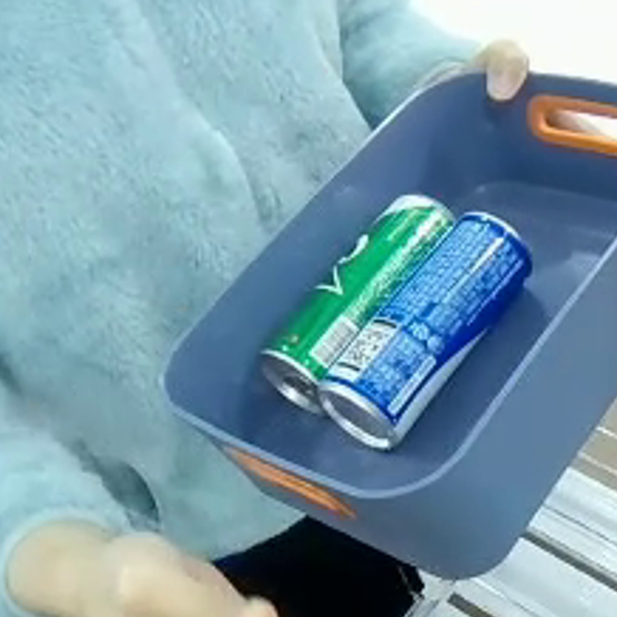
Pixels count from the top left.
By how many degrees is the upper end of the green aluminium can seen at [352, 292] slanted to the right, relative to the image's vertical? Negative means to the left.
40
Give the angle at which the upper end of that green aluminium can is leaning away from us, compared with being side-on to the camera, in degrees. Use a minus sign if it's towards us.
22
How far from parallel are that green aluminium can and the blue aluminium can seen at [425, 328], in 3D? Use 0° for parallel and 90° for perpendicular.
2 degrees
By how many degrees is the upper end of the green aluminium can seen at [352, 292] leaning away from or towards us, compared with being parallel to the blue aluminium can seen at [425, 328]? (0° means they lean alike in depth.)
towards by 1 degree
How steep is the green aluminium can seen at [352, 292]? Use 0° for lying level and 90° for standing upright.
4 degrees
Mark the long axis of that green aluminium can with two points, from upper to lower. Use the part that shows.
[433, 197] and [274, 389]
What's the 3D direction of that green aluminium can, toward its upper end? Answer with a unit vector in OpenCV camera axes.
[0.59, -0.73, 0.34]
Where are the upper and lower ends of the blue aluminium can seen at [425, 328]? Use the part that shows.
[511, 230] and [342, 430]
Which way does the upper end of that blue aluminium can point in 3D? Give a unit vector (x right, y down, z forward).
[0.62, -0.70, 0.35]
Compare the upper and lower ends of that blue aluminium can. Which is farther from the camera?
upper
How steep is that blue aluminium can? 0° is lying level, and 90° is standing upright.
2 degrees
